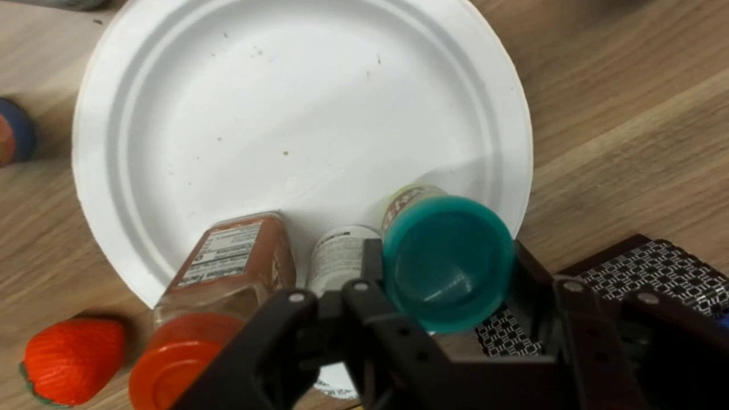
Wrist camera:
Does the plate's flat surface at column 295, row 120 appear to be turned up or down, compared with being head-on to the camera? down
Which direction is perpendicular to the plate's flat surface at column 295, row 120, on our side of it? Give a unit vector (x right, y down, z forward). (0.06, 0.38, -0.92)
